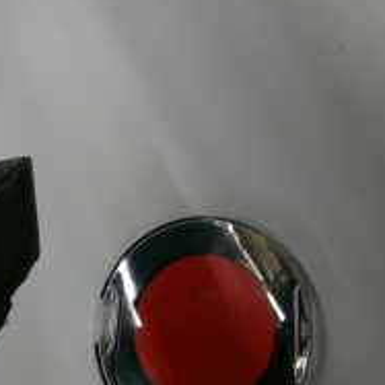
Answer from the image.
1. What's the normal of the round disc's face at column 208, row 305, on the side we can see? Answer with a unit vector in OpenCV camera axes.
x=-0.07, y=-0.19, z=-0.98
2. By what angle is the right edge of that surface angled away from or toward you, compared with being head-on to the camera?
2 deg toward me.
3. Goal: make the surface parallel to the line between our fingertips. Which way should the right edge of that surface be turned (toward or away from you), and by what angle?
Turn it 2 deg away from me.
